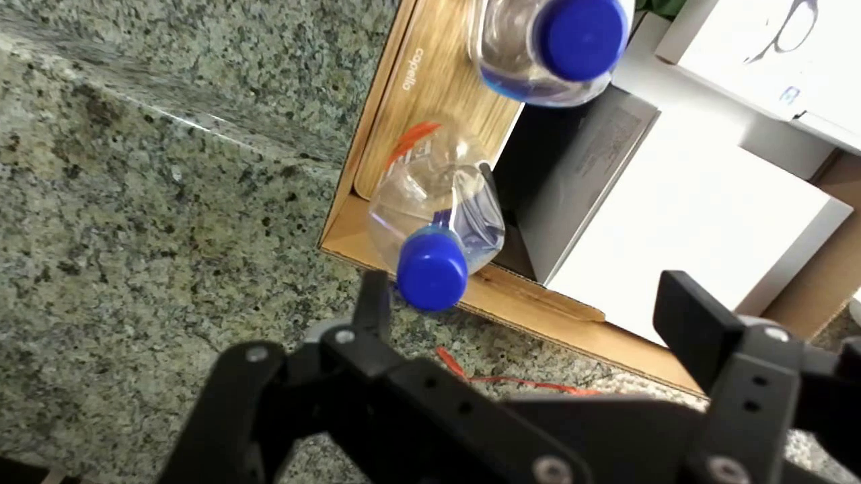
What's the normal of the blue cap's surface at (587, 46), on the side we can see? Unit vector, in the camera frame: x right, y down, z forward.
x=-0.04, y=0.41, z=-0.91

